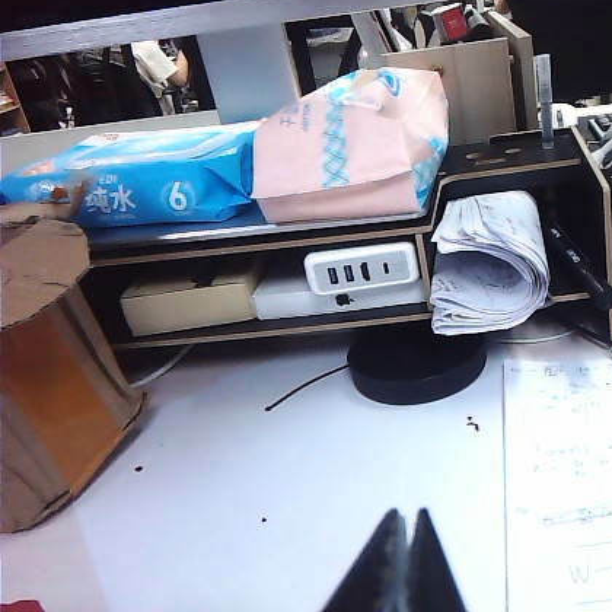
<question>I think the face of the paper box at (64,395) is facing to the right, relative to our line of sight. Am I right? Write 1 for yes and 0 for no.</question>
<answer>1</answer>
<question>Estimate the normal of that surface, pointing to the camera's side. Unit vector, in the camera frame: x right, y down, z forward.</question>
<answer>(0.91, 0.00, -0.42)</answer>
